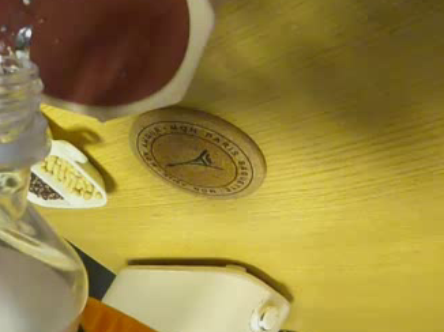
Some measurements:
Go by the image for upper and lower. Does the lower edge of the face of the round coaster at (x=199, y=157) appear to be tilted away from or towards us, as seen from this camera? Away
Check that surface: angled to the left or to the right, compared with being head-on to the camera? Left
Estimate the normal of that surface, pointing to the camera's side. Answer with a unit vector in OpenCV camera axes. (-0.36, 0.74, -0.57)
